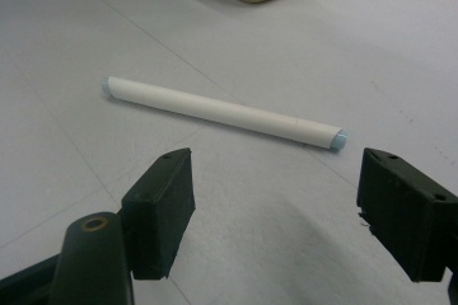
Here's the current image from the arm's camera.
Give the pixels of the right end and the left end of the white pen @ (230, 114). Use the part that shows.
(346, 141) and (103, 84)
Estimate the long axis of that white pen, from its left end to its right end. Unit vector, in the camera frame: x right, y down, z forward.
[0.95, 0.24, -0.20]
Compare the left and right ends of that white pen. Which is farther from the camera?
the left end
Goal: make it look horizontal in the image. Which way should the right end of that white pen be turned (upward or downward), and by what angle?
turn it 13° upward
